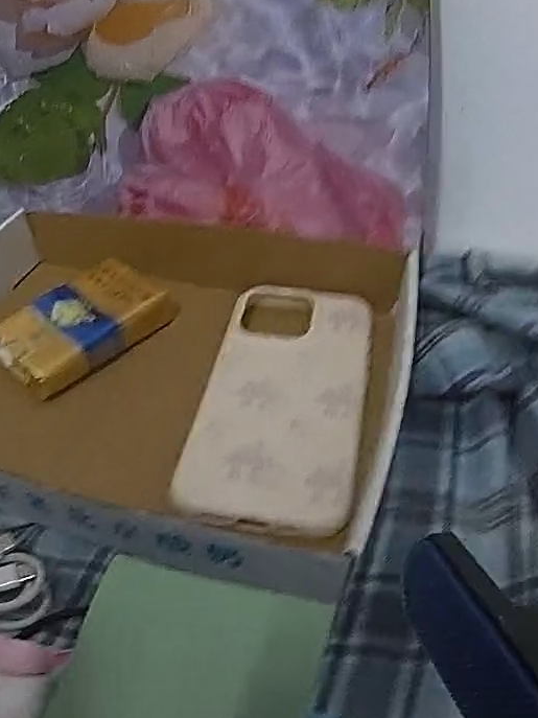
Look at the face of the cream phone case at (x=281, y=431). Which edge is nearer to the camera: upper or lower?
Lower
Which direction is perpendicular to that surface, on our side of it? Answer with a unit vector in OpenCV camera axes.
x=-0.01, y=-0.75, z=-0.66
